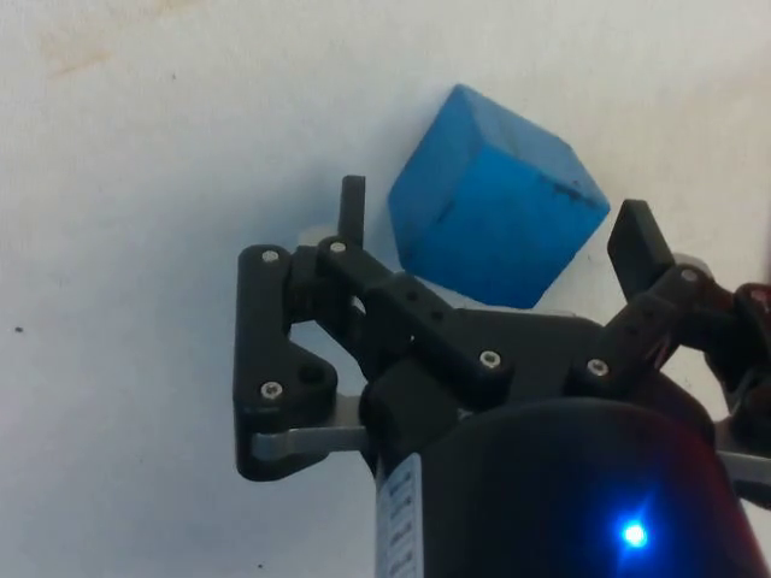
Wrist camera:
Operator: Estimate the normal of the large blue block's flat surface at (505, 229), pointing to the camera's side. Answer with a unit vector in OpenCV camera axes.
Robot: (0.06, 0.60, -0.80)
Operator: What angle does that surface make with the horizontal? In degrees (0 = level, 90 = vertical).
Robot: 2 degrees.
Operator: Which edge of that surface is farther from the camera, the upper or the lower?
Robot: Lower.
